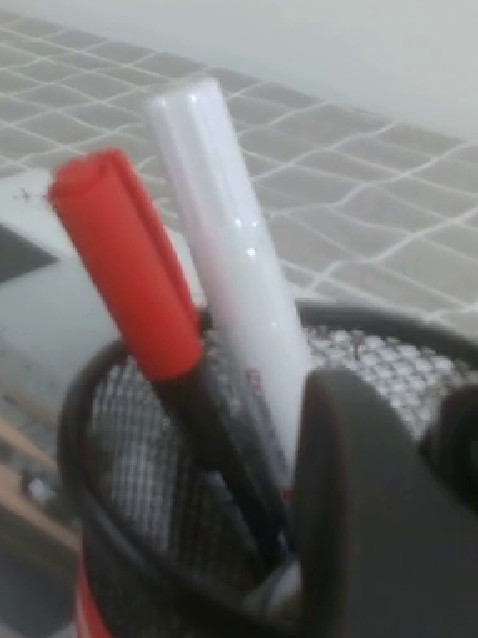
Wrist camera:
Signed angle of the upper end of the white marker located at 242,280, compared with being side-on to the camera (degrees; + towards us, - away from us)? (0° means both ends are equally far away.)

20

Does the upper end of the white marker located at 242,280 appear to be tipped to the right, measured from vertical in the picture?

nope

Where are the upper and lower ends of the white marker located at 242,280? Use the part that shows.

177,86 and 310,482

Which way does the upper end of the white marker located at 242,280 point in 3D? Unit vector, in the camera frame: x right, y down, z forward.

x=-0.29, y=-0.89, z=-0.36

